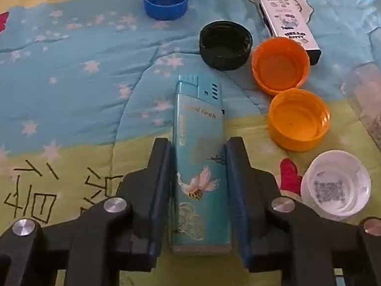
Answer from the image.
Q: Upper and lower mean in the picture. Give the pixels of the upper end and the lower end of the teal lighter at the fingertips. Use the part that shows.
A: x=195, y=75 and x=203, y=254
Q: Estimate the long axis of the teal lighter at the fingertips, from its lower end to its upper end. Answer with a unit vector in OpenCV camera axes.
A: (-0.02, -0.91, 0.42)
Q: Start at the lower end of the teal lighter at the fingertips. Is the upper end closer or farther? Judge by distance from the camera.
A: farther
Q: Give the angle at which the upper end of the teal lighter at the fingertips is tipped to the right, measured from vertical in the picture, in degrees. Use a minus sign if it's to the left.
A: -2
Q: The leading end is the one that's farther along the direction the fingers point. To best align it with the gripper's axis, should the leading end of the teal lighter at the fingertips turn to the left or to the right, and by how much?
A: turn it 3° to the right
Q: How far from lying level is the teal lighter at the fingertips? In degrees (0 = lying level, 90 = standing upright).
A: 5°
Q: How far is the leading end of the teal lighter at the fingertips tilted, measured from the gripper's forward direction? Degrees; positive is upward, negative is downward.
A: 36
